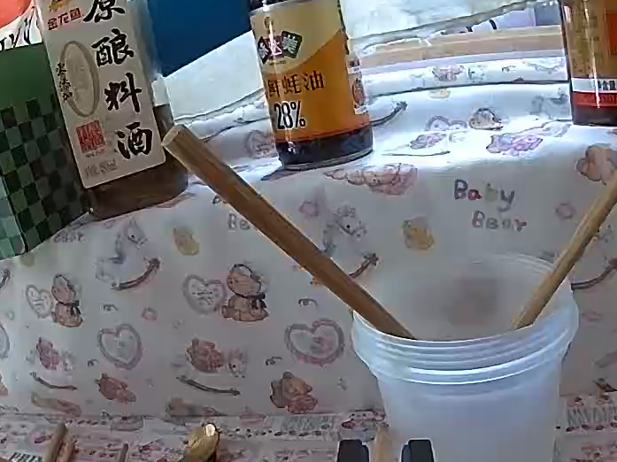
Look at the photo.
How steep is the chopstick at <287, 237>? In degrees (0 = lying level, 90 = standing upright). 53 deg.
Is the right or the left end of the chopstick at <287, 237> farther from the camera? The right end.
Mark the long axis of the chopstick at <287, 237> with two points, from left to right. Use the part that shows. <169, 131> and <407, 343>
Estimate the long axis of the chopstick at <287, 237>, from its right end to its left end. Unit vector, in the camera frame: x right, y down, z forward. (-0.59, -0.56, -0.58)
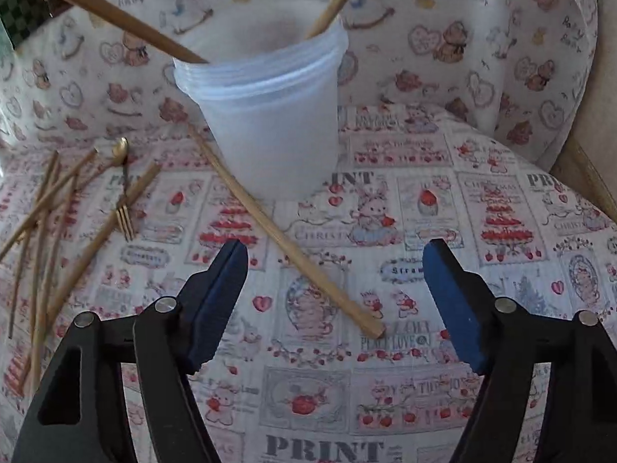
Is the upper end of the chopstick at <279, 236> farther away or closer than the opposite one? Farther away.
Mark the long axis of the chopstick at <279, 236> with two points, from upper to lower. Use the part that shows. <187, 127> and <381, 336>
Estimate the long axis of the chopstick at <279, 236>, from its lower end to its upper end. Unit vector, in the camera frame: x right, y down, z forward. (-0.62, -0.61, 0.49)
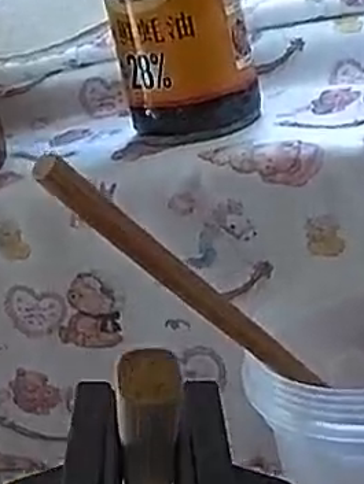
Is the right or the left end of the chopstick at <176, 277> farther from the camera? The right end.
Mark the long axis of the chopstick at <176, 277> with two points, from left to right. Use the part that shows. <36, 162> and <317, 390>
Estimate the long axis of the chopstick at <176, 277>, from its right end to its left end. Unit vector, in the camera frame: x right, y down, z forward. (-0.57, -0.49, -0.66)
